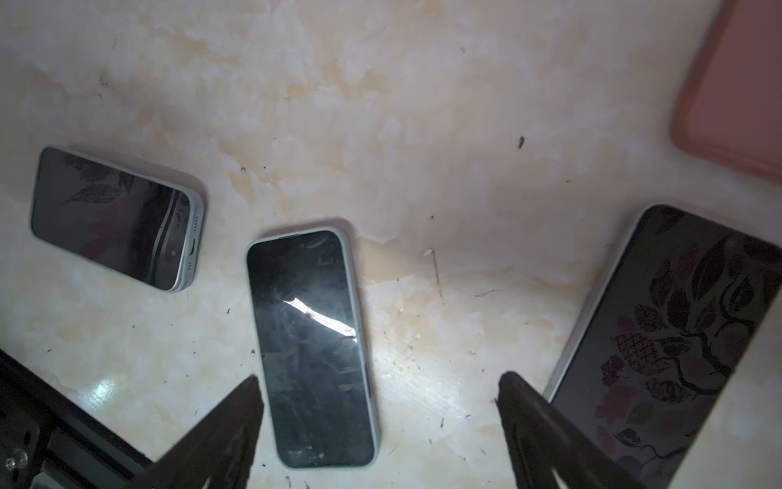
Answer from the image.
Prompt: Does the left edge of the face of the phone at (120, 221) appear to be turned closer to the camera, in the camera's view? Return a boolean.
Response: False

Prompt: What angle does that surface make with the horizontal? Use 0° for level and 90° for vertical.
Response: 0 degrees.

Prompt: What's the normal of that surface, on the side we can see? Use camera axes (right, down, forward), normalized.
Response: x=-0.14, y=0.06, z=-0.99

